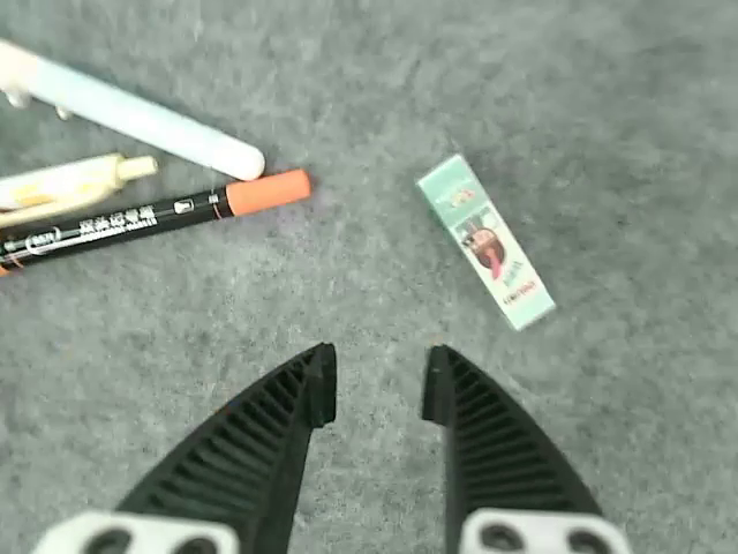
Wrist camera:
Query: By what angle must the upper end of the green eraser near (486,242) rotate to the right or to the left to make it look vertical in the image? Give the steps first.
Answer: Ends: upper (437,166); lower (537,319)
Result: Turn it 33 deg right
